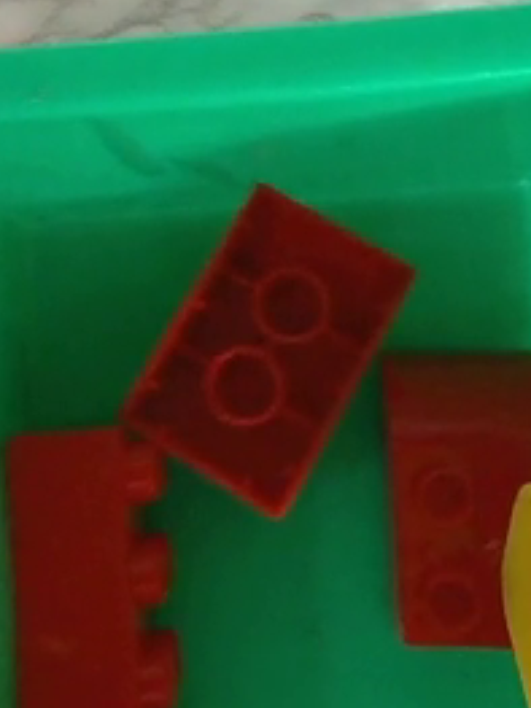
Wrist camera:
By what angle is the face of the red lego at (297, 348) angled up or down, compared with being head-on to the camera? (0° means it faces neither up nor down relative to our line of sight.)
3 degrees down

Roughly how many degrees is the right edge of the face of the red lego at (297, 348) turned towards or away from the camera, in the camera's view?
6 degrees away from the camera

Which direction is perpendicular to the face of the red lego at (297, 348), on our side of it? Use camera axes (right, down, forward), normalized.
[0.08, 0.05, -1.00]

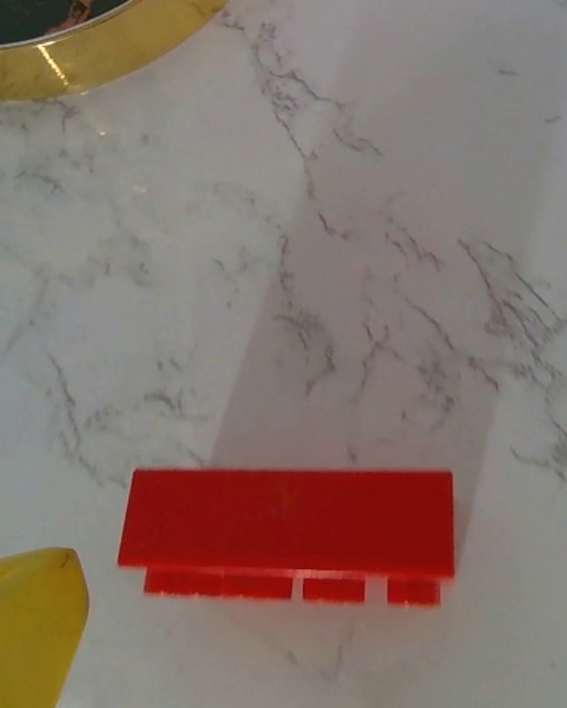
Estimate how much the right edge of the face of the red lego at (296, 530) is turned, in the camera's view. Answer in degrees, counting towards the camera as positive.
15

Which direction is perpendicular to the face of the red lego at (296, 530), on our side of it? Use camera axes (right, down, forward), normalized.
[-0.28, -0.44, -0.86]

